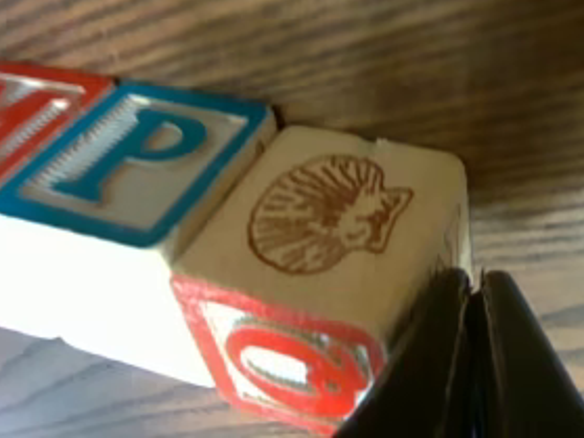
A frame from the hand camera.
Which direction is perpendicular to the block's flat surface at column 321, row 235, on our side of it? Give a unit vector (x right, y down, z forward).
[-0.19, -0.66, -0.72]

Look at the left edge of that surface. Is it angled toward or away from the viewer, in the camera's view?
away from the viewer

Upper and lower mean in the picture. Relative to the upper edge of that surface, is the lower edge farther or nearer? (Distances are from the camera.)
nearer

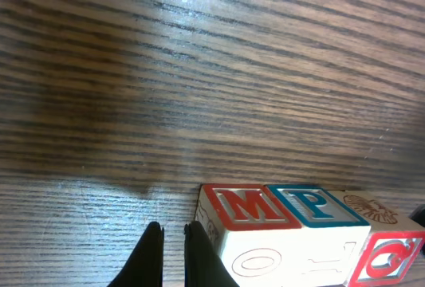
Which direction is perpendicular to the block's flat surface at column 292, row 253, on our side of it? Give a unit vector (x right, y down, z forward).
[0.35, 0.33, -0.88]

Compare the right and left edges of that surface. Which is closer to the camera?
the left edge

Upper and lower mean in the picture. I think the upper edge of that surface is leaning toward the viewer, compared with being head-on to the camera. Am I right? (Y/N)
Y

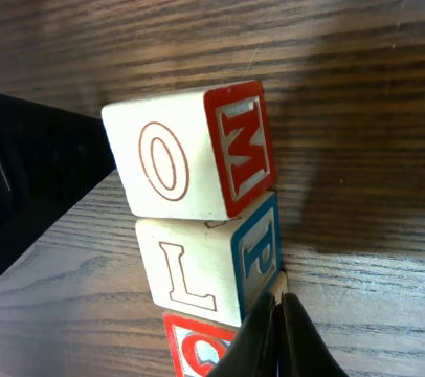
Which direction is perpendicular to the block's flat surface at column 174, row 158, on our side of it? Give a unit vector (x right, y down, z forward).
[-0.51, 0.36, -0.78]

